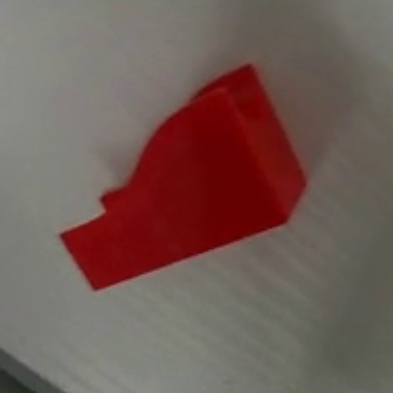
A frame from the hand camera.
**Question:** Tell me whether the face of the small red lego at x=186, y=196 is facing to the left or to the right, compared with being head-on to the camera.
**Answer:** to the left

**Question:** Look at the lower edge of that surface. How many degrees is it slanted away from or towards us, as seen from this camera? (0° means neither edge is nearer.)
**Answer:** 21° away from us

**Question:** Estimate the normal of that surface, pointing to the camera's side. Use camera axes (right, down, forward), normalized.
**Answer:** (-0.28, 0.34, -0.90)

